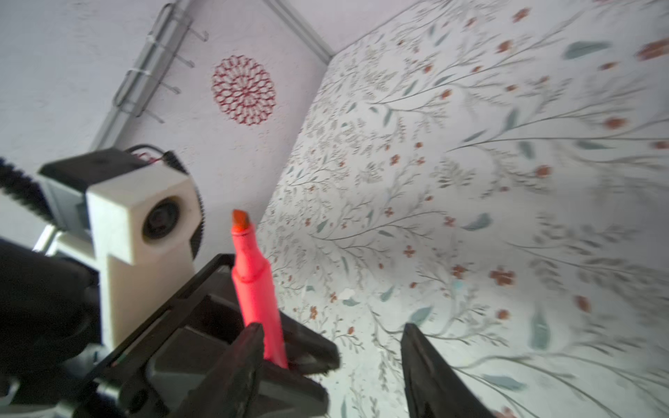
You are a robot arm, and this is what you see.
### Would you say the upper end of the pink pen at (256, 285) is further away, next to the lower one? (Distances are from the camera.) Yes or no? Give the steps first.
Ends: upper (233, 210); lower (282, 370)
Axis, lower to upper (right, down, forward): x=-0.13, y=-0.91, z=-0.41
Result: No.

